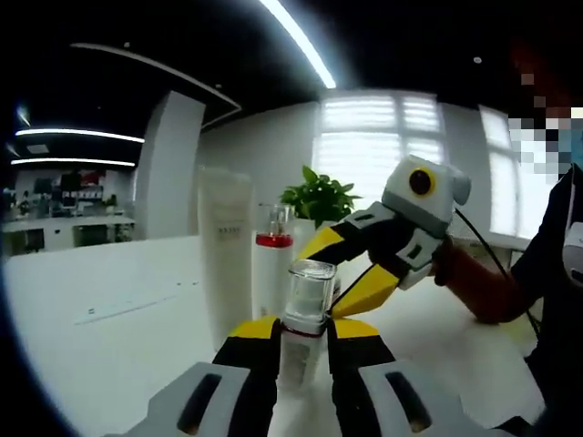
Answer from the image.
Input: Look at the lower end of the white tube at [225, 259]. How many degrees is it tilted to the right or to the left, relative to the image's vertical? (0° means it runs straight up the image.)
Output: 1 degree to the right
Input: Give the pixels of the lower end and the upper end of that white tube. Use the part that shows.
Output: [233, 349] and [229, 168]
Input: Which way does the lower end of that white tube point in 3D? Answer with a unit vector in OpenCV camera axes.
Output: (-0.04, 1.00, -0.01)
